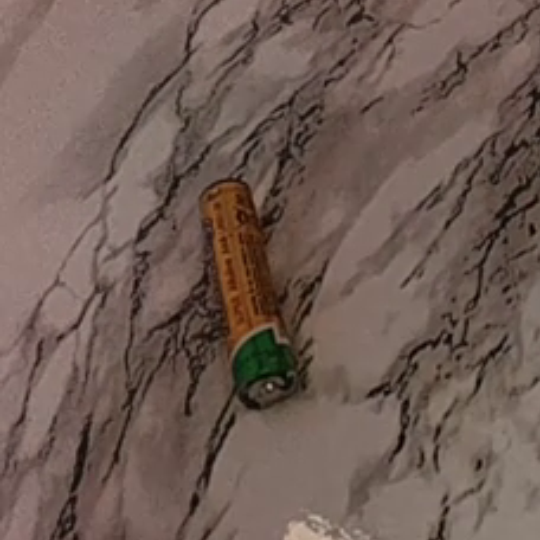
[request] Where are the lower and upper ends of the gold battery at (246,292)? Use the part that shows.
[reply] (274,403) and (223,180)
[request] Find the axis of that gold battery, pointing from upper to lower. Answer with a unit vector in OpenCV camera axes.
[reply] x=0.21, y=0.74, z=-0.64
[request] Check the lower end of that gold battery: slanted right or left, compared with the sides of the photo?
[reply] Right.
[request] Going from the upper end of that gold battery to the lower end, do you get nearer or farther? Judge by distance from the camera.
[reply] Nearer.
